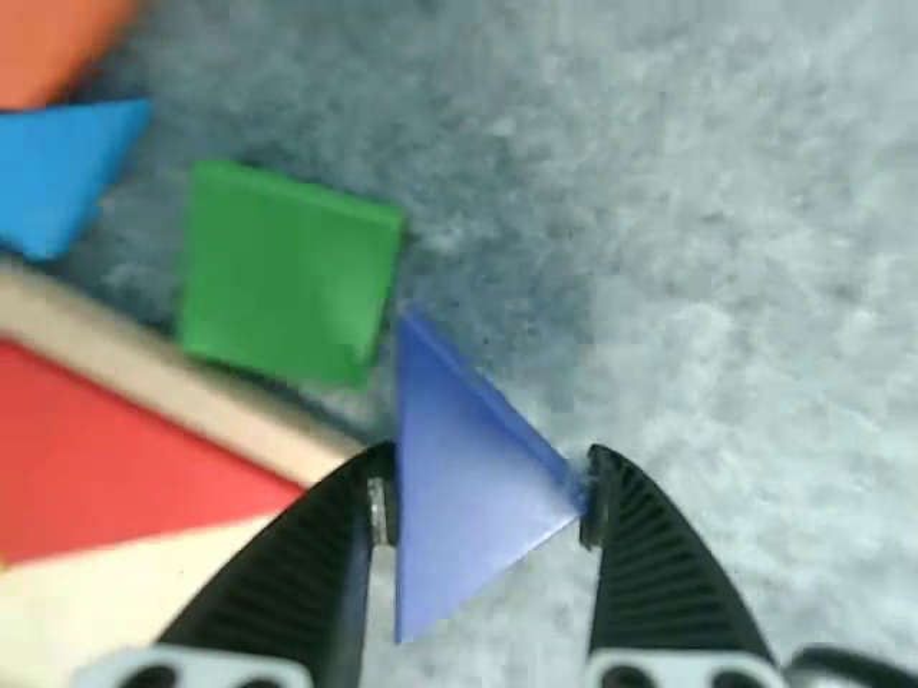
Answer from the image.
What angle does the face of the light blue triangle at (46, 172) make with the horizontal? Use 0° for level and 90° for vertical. 4°
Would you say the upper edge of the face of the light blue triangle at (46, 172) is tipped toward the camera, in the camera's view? Yes
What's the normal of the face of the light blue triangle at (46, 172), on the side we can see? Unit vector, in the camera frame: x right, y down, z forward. x=0.01, y=0.42, z=-0.91
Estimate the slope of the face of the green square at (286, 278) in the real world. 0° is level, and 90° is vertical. 1°
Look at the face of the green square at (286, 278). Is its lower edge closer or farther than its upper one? Farther
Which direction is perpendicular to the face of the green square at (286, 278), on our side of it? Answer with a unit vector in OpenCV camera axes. x=-0.01, y=0.38, z=-0.92
